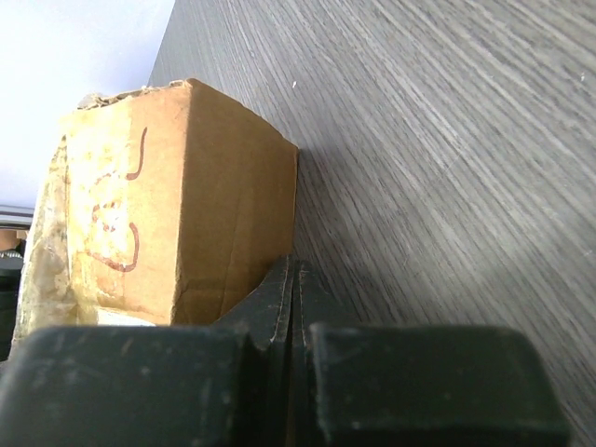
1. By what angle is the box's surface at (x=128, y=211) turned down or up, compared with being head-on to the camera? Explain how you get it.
Normal (right, down, forward): [-0.52, -0.03, -0.85]
Result: up by 5 degrees
